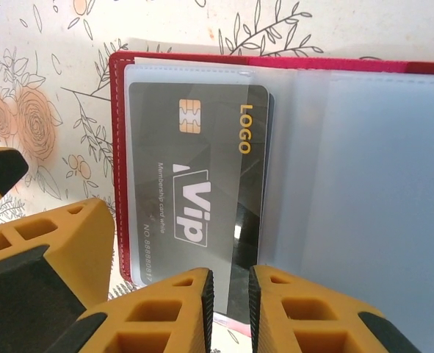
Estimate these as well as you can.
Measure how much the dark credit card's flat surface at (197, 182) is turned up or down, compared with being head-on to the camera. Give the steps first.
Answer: Normal (right, down, forward): x=-0.47, y=0.23, z=-0.85
Result: Down by 17°.
